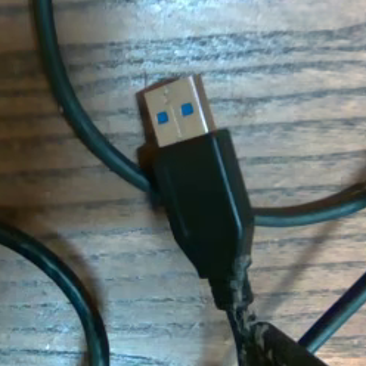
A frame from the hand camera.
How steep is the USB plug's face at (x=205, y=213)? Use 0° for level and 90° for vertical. 21 deg
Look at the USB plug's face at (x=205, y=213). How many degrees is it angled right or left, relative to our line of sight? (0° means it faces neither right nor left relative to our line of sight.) left by 5 deg
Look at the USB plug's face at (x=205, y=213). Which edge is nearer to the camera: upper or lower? upper
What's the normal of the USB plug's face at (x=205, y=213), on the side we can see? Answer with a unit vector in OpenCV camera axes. (-0.13, 0.21, -0.97)
